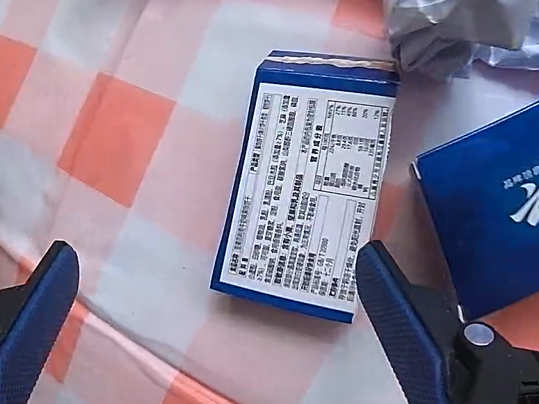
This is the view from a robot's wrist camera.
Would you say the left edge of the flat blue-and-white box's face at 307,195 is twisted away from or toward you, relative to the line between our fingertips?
Away.
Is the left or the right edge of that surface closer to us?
Right.
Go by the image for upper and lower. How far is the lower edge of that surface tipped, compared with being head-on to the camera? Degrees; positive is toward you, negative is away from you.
4
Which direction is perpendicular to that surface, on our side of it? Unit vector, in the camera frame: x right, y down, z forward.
(-0.26, -0.06, -0.96)
